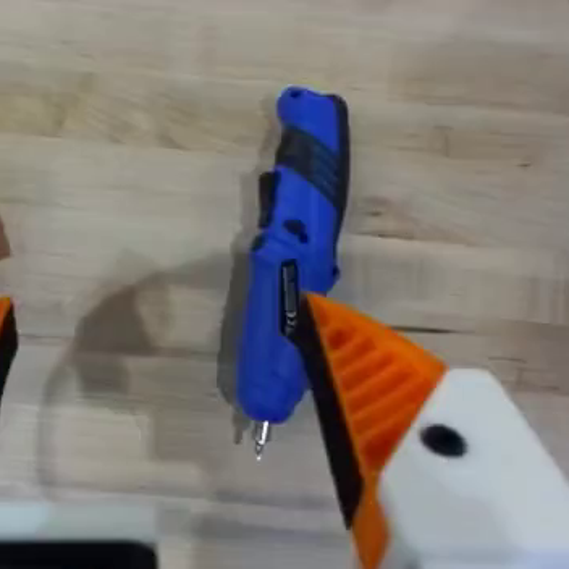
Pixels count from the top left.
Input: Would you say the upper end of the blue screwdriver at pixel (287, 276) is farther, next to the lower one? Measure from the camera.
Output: Yep.
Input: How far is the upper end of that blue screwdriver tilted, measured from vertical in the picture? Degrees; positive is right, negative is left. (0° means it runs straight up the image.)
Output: 10
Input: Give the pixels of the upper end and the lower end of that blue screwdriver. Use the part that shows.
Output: (322, 89) and (254, 457)
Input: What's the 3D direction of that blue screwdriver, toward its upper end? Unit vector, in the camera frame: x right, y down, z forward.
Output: (0.18, -0.98, 0.13)
